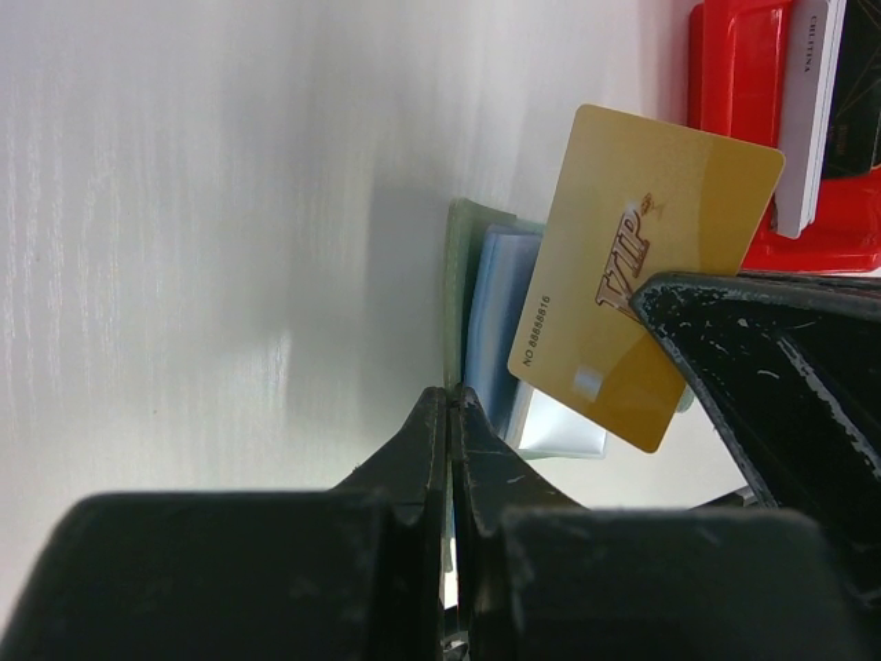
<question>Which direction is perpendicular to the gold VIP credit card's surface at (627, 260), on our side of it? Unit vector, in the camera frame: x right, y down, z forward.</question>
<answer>(-0.56, 0.16, -0.81)</answer>
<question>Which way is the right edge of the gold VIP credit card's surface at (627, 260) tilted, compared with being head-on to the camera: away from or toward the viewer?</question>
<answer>Toward.</answer>
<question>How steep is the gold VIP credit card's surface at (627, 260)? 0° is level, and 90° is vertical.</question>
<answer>68°.</answer>
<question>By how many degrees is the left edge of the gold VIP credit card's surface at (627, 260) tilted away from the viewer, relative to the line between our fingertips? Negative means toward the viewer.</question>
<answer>32</answer>
